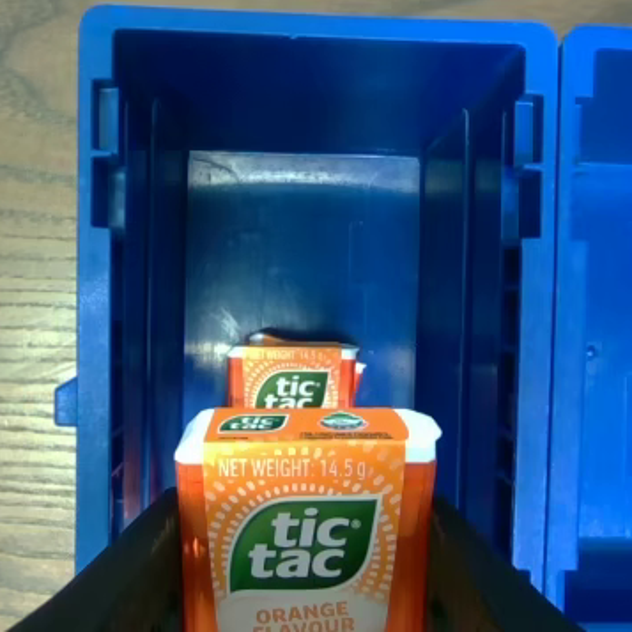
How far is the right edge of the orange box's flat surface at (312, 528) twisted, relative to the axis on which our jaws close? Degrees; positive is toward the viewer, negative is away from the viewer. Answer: -6
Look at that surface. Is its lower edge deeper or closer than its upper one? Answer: Deeper
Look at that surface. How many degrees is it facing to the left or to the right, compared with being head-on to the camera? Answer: Right by 5°
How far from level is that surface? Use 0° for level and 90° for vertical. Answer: 13°
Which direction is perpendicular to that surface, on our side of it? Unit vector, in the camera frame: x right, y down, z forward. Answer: [0.08, 0.23, -0.97]
